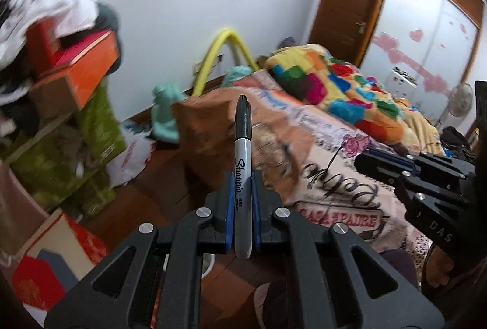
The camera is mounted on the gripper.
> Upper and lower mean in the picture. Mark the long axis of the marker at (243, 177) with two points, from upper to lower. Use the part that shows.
(243, 94) and (243, 258)
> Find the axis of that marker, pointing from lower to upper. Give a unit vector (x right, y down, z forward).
(0.00, -0.91, 0.42)
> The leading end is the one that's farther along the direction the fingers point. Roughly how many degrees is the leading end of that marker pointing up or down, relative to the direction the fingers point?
39° up
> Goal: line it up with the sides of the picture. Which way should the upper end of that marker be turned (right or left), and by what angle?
0°
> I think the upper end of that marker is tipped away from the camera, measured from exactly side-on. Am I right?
yes
